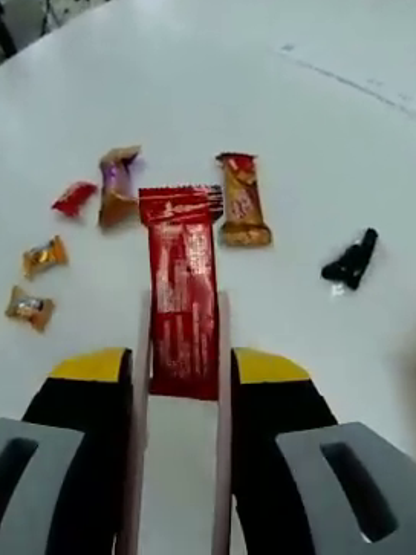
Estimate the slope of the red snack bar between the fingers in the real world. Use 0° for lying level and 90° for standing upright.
10°
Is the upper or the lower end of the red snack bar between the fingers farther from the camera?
Upper
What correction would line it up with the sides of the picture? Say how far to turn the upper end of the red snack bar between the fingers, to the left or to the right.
Turn it right by 4°
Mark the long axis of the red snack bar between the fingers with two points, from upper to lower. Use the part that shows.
(176, 187) and (190, 401)
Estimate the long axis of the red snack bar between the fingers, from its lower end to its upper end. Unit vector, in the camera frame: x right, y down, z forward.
x=-0.09, y=-0.97, z=0.21
